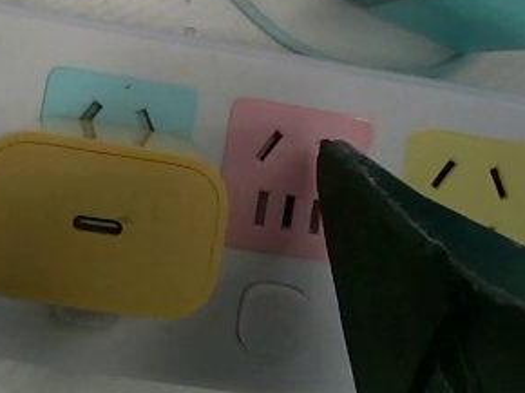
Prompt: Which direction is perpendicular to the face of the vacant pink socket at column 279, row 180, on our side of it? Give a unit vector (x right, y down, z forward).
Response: (0.18, 0.16, -0.97)

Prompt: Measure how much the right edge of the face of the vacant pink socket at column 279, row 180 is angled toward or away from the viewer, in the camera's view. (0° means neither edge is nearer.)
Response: away by 12°

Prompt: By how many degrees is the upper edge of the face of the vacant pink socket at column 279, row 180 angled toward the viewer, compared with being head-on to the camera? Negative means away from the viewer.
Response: 8

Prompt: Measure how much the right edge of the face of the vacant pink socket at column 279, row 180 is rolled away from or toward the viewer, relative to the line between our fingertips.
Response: away by 4°

